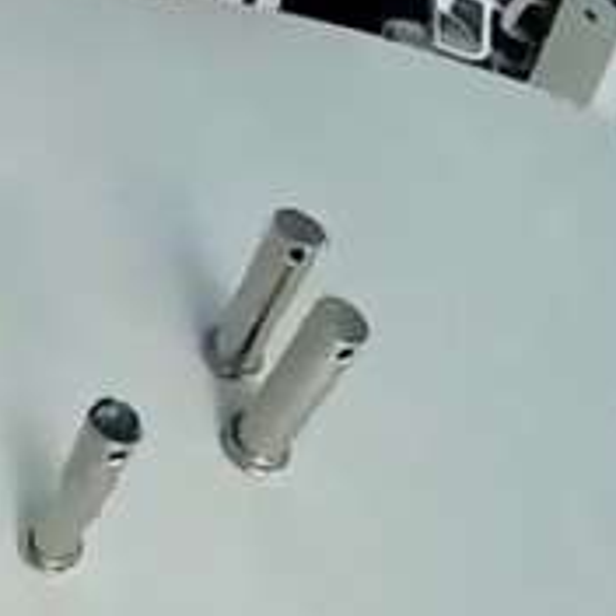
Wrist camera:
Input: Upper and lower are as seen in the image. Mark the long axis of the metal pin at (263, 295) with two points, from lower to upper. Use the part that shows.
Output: (217, 374) and (305, 215)
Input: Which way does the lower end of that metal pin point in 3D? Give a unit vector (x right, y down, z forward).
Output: x=-0.46, y=0.70, z=0.56
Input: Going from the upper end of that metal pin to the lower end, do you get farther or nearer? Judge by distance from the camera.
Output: farther
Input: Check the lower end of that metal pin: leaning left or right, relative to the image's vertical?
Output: left
